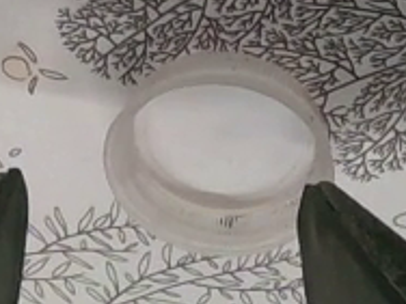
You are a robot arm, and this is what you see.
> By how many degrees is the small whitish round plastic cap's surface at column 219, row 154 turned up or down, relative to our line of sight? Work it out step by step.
Normal (right, down, forward): [-0.11, 0.62, -0.78]
Result: 39 deg down
